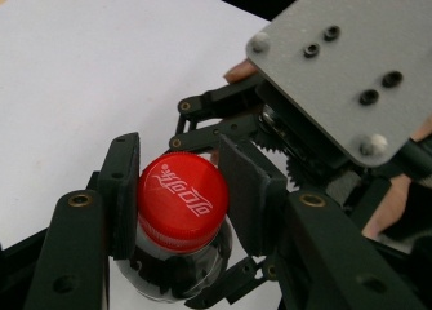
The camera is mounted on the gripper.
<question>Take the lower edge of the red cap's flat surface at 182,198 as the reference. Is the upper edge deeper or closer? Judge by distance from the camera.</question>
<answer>Deeper.</answer>
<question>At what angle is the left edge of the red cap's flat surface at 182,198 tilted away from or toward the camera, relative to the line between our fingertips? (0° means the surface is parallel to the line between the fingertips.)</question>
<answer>Toward by 3°.</answer>
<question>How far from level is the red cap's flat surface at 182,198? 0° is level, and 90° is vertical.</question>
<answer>5°.</answer>
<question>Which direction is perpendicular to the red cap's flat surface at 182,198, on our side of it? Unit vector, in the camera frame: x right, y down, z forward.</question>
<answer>x=0.22, y=-0.50, z=-0.84</answer>
